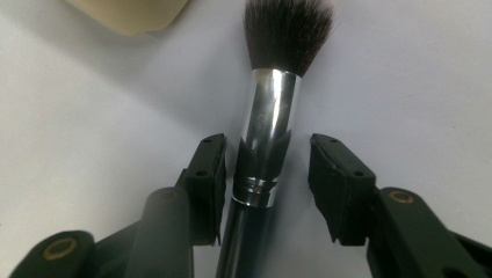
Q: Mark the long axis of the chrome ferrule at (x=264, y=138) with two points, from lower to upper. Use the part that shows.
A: (x=250, y=206) and (x=278, y=70)
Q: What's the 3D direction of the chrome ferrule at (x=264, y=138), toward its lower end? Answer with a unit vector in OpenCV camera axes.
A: [-0.20, 0.98, 0.05]
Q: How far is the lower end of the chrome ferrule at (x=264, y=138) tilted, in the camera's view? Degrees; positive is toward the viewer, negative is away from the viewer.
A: -2
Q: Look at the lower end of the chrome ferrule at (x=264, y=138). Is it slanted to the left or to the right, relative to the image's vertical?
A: To the left
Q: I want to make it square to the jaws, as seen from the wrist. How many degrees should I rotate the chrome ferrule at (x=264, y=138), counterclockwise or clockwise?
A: Turn it counterclockwise by 11°
